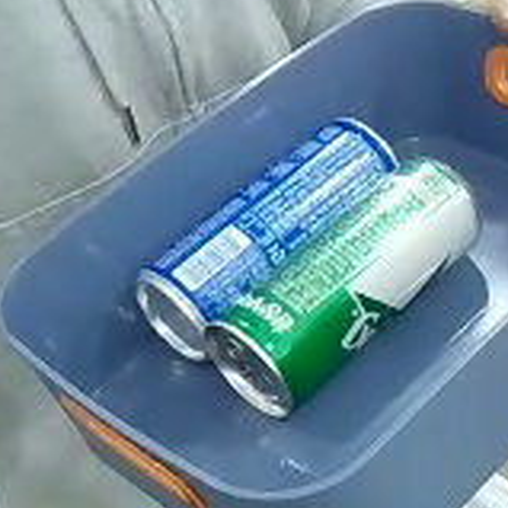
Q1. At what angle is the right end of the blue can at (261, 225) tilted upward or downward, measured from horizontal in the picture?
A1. 39 degrees upward

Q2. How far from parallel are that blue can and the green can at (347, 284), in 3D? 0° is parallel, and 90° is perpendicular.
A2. 1 degree

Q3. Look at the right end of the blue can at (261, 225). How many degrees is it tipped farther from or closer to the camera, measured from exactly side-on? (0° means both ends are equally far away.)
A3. 25 degrees farther from the camera

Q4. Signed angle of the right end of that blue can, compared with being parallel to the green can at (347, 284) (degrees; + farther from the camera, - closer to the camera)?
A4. 0

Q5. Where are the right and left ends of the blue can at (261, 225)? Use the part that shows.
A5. (378, 133) and (147, 321)

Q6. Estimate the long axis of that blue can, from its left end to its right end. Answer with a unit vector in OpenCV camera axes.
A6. (0.70, -0.59, 0.40)

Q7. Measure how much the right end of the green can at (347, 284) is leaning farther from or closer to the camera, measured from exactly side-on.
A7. 26 degrees farther from the camera

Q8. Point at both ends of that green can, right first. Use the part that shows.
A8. (464, 184) and (233, 386)

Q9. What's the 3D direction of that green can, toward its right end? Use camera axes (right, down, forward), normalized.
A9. (0.70, -0.60, 0.40)

